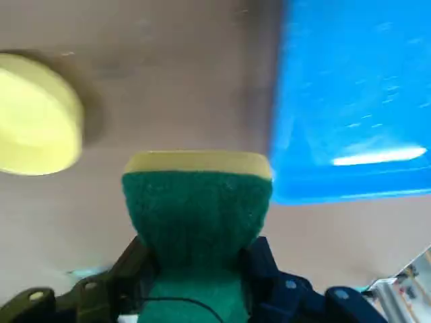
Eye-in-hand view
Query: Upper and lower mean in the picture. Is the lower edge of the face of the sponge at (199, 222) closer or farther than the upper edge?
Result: Farther
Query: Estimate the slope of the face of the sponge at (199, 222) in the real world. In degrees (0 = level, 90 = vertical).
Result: 20°
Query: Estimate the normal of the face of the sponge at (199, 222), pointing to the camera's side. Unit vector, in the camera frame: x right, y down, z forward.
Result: [0.02, 0.42, -0.91]
